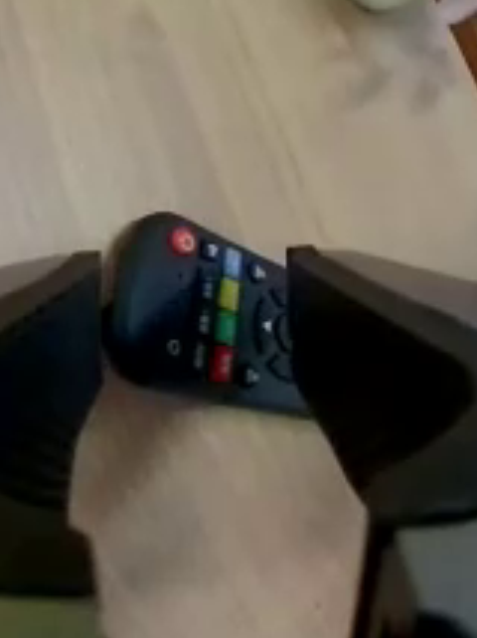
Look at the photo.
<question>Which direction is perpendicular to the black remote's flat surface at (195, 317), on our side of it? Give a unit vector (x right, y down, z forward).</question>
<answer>x=0.59, y=-0.02, z=-0.81</answer>
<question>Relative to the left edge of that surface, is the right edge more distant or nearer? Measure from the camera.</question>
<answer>more distant</answer>
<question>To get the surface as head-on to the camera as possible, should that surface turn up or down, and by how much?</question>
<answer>0°</answer>
